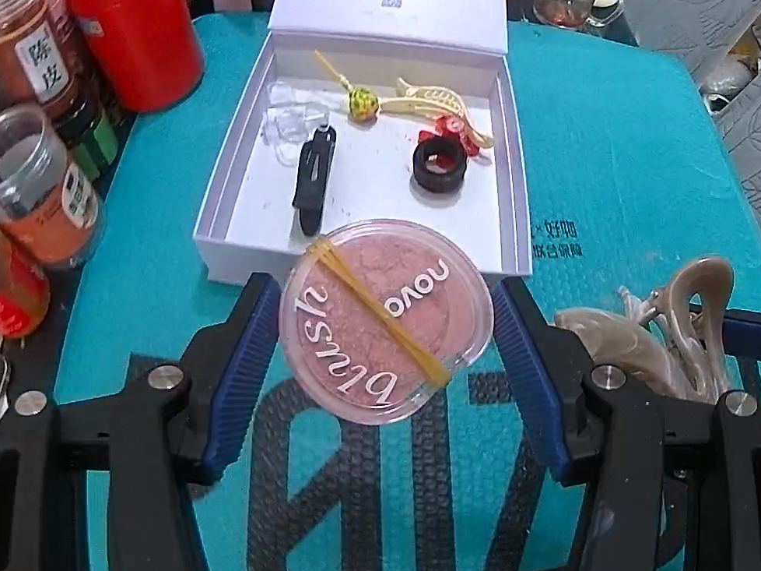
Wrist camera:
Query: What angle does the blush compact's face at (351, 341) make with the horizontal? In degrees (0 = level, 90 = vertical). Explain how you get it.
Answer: Normal (right, down, forward): x=0.17, y=-0.22, z=-0.96
Up: x=0.05, y=-0.40, z=-0.92
Result: 12°
